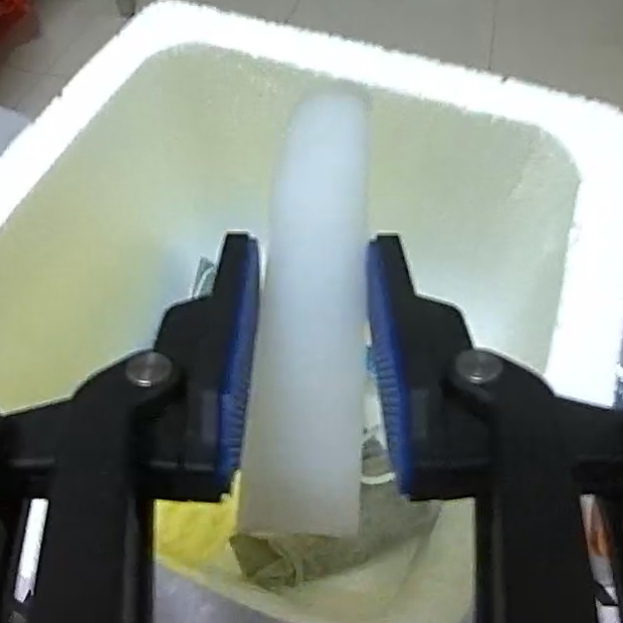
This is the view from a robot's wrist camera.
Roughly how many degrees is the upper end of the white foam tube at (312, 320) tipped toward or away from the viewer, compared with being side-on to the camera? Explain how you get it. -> Ends: upper (325, 88); lower (298, 548)
Axis, lower to upper (right, down, forward): [0.06, -0.97, 0.23]
Result: 14 degrees away.
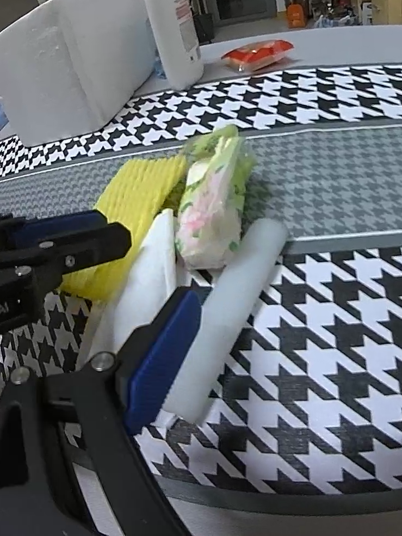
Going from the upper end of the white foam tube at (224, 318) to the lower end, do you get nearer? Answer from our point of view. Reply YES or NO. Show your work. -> Ends: lower (178, 417); upper (273, 218)
Axis, upper to lower (right, down, forward): [-0.48, 0.82, -0.32]
Result: YES
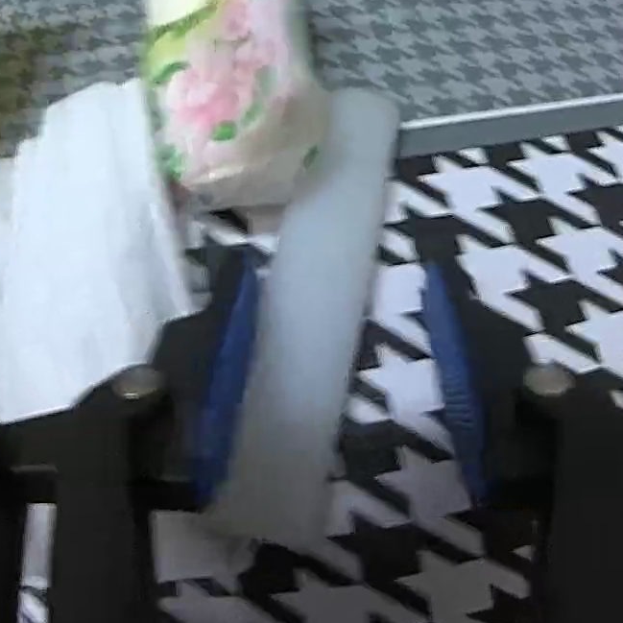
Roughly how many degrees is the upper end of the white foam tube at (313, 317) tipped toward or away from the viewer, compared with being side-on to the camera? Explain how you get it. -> Ends: upper (368, 89); lower (257, 541)
Axis, lower to upper (right, down, forward): [0.23, -0.94, 0.26]
Result: 17 degrees away.
